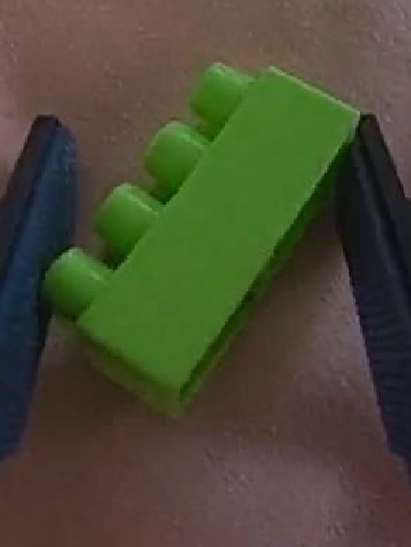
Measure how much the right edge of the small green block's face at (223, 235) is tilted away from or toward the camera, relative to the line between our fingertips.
Away by 7 degrees
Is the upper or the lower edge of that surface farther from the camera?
Upper
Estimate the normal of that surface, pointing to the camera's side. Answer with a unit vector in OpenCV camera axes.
x=0.12, y=-0.21, z=-0.97
